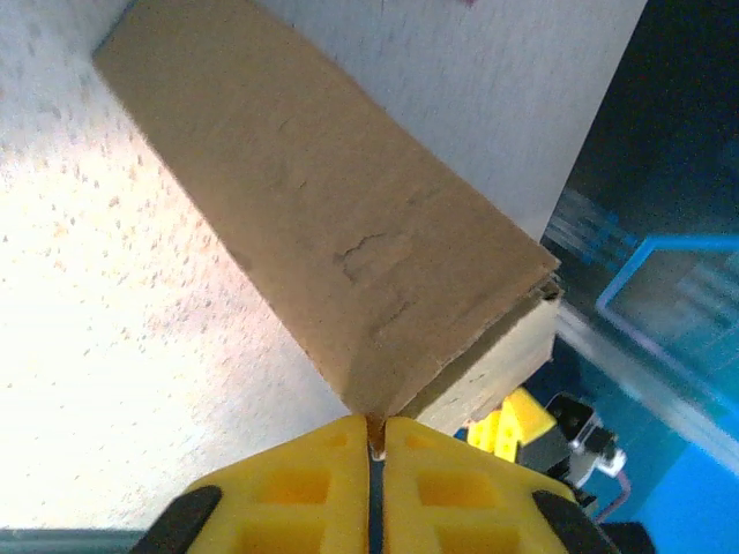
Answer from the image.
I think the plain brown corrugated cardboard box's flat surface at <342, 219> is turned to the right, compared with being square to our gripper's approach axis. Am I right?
no

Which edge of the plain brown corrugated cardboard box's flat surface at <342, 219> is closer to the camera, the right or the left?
the right edge

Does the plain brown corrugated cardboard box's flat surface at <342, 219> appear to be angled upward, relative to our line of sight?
yes

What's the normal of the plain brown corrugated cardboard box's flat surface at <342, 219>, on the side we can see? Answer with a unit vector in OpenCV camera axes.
x=-0.34, y=-0.17, z=-0.92

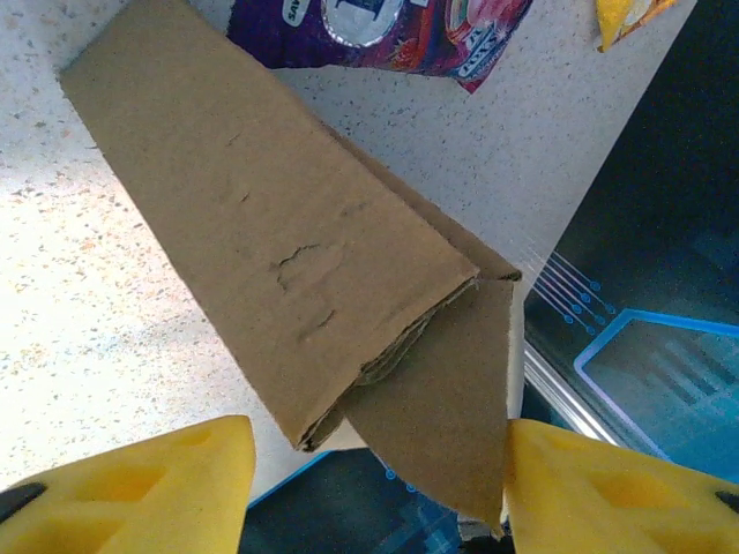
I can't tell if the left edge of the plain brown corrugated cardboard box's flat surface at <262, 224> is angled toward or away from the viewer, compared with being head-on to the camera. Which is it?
away from the viewer

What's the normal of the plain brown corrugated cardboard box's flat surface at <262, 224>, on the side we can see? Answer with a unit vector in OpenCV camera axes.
x=-0.33, y=-0.28, z=-0.90

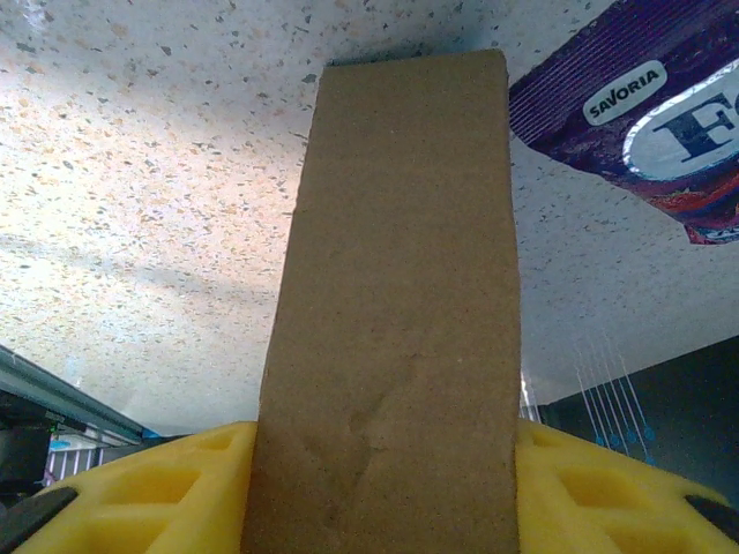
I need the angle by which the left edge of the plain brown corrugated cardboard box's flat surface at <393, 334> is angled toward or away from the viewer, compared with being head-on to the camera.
9° away from the viewer

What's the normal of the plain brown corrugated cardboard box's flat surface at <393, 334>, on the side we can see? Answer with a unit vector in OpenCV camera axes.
x=-0.19, y=-0.38, z=-0.90

